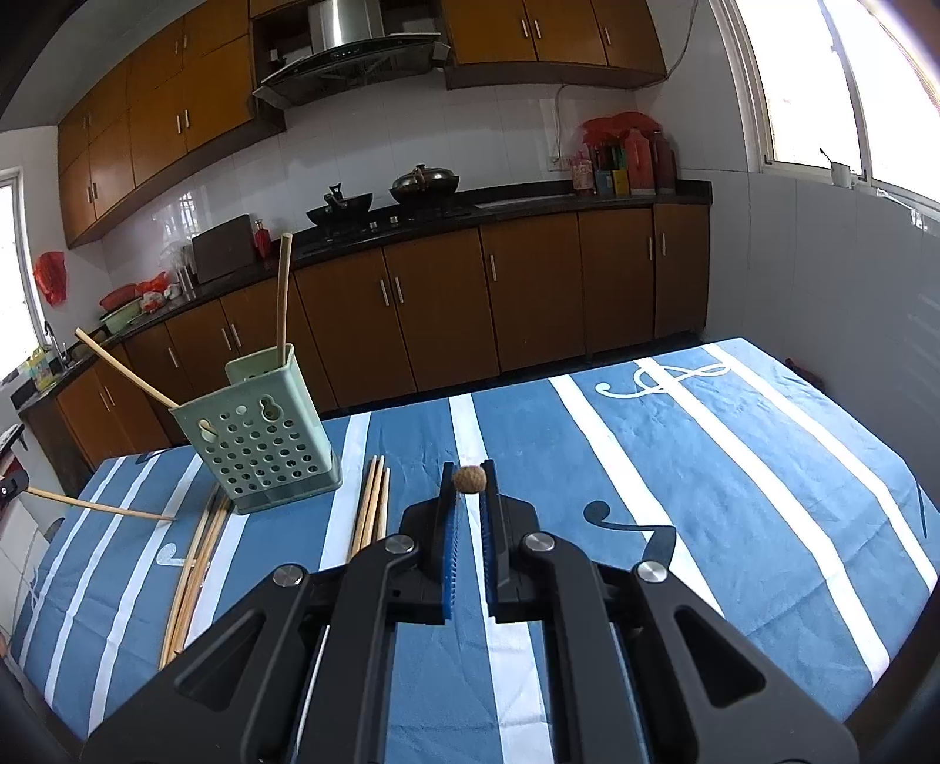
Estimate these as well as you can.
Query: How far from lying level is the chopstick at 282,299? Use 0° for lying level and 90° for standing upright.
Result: 59 deg
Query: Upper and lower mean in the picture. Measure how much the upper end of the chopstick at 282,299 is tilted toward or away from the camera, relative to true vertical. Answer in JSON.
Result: {"direction": "toward", "degrees": 27}
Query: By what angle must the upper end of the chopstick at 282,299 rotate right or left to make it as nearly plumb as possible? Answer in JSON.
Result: {"turn": "left", "degrees": 18}
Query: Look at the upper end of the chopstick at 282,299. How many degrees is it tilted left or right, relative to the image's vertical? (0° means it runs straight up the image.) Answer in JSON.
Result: {"direction": "right", "degrees": 2}
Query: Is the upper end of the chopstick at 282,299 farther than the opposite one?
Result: no
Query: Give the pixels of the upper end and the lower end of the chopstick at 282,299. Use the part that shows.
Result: 287,232 and 281,365
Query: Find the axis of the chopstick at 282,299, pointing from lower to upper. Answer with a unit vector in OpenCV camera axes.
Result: x=0.34, y=-0.68, z=-0.65
